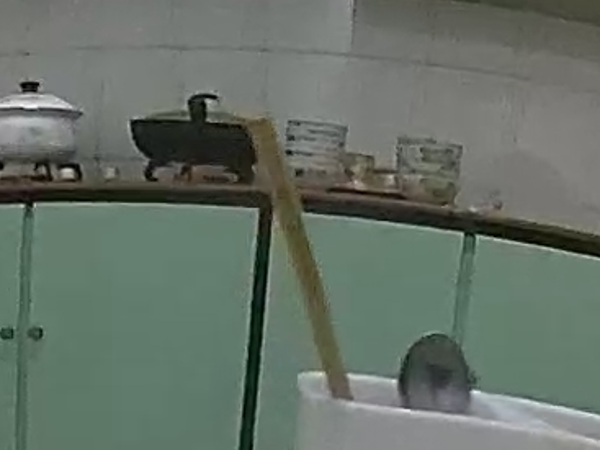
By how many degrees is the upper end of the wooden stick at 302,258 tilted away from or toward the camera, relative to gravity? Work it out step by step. Ends: upper 258,117; lower 342,401
Axis, lower to upper (right, down, forward): [-0.24, -0.92, -0.31]
Up: [0.09, -1.00, 0.02]
Result: 21 deg toward.
